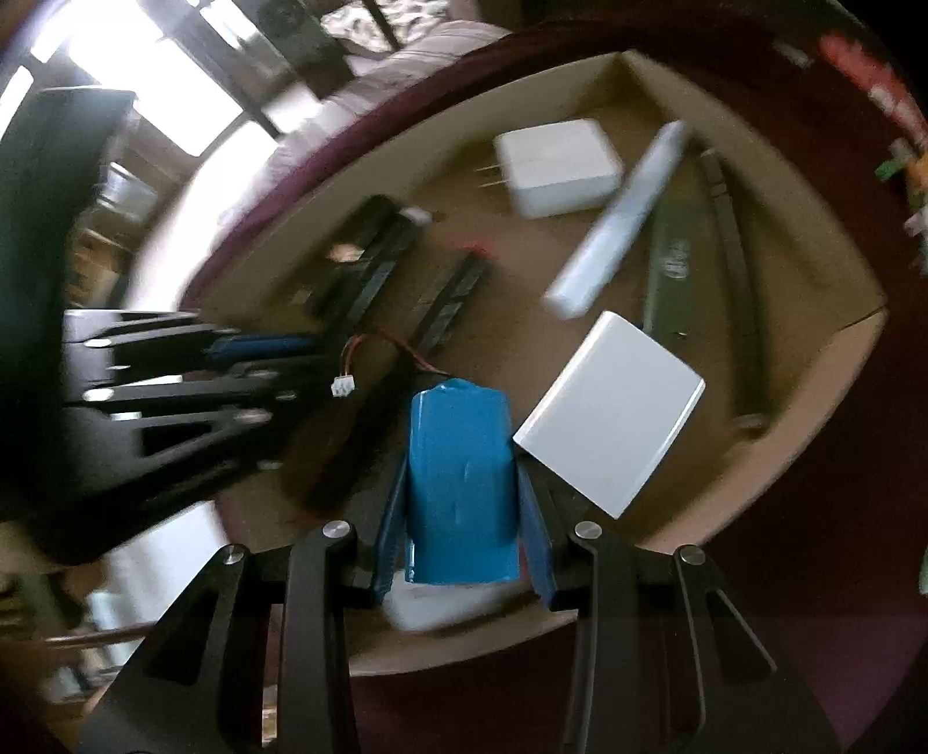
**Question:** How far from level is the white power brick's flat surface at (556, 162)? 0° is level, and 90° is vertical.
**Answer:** 1 degree

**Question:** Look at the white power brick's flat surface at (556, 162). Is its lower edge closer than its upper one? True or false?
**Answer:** true

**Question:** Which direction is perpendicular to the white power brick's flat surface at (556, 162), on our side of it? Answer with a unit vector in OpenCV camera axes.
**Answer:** (-0.25, -0.20, -0.95)

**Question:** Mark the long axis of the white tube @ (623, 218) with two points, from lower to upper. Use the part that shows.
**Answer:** (558, 315) and (683, 121)

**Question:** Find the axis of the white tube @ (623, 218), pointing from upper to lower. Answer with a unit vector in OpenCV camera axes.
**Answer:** (-0.59, 0.81, -0.03)

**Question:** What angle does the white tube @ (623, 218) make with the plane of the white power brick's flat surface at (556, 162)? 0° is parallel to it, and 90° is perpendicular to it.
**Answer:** 1 degree

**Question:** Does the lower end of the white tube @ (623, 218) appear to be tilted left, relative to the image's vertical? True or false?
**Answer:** true

